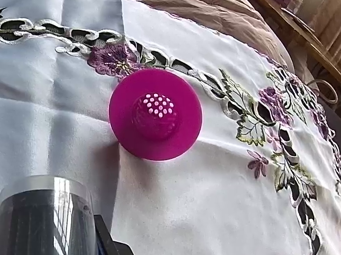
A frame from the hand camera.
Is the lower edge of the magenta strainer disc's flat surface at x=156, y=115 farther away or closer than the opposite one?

Farther away.

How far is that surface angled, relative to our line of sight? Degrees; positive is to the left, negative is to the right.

4

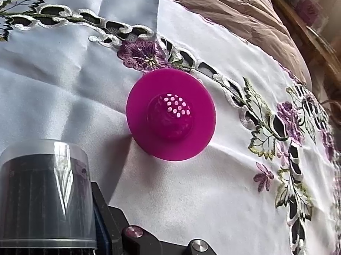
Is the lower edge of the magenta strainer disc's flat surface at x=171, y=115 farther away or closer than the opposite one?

Farther away.

